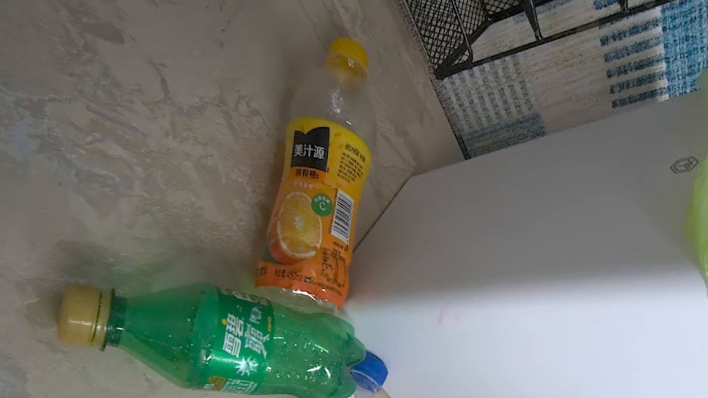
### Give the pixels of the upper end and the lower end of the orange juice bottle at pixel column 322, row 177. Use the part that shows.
column 345, row 36 and column 301, row 299

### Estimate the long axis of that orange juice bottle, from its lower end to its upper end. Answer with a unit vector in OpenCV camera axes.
(0.18, -0.85, 0.50)

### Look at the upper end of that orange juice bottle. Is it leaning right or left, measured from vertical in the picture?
right

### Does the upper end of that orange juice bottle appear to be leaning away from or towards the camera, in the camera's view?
away from the camera

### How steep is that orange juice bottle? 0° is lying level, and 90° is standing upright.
4 deg

